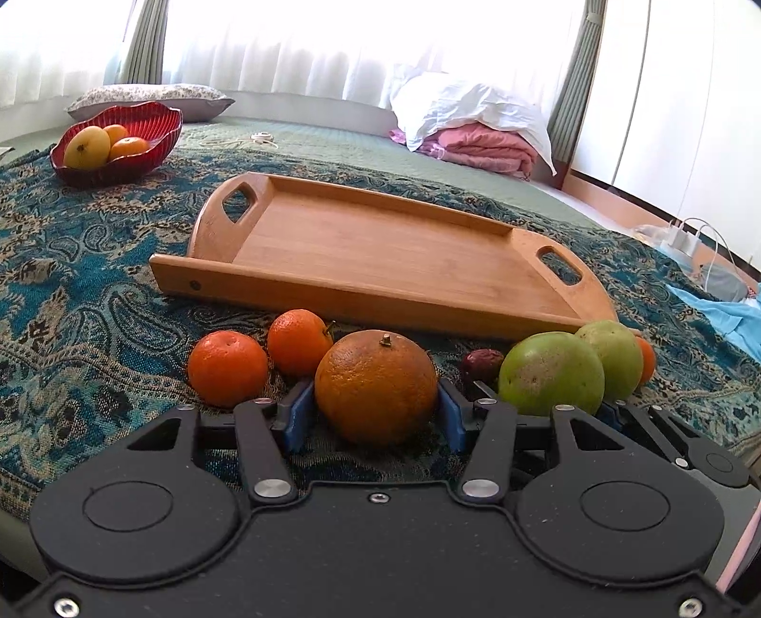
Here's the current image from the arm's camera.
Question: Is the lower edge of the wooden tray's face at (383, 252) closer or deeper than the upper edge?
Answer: Closer.

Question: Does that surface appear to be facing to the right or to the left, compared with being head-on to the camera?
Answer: Right.

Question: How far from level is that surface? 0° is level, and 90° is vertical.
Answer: 1°.

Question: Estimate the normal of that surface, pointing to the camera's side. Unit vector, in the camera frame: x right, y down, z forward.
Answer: [0.23, -0.83, -0.50]

